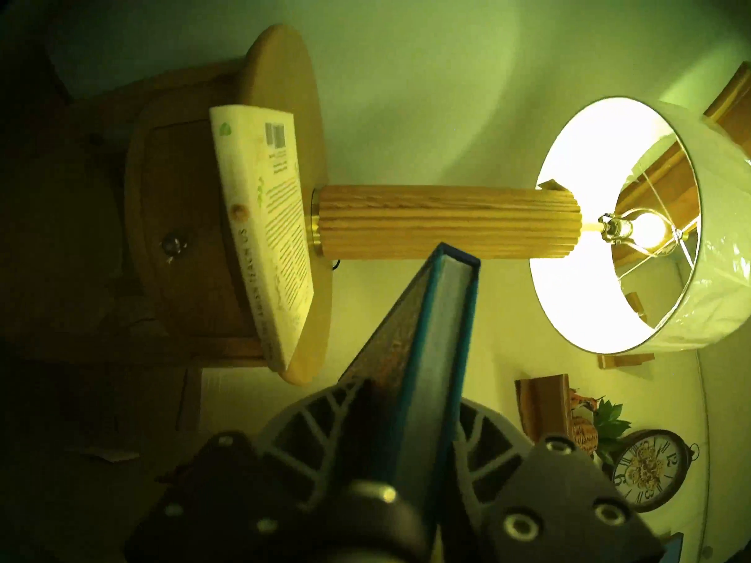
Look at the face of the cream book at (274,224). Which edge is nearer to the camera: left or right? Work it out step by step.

Normal (right, down, forward): (1.00, 0.00, -0.02)
Result: left

